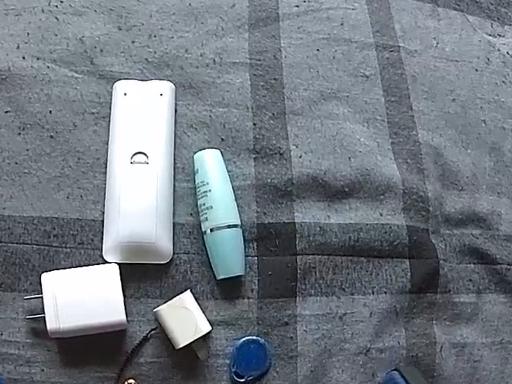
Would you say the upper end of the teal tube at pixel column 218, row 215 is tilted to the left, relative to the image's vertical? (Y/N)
Y
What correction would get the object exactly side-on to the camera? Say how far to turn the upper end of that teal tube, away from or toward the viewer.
Turn it 10° toward the viewer
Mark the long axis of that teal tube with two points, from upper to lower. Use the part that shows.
column 205, row 149 and column 229, row 281
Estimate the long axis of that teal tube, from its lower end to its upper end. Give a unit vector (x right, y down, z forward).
x=-0.19, y=-0.96, z=0.20
